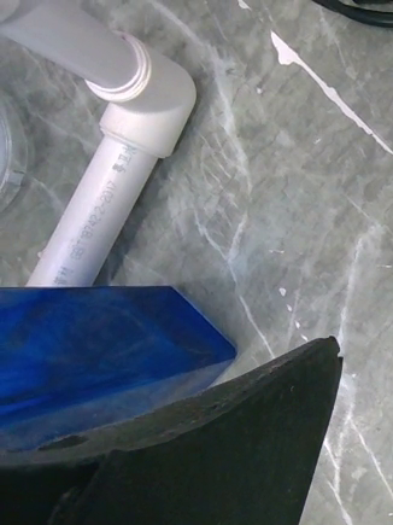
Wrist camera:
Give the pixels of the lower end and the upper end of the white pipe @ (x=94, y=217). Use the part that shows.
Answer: (x=54, y=293) and (x=131, y=145)
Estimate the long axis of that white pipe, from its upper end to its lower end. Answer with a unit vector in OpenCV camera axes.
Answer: (-0.41, 0.88, 0.25)
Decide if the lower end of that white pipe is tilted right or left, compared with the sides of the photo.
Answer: left
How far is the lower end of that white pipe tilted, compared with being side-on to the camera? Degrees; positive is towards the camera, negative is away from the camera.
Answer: -14
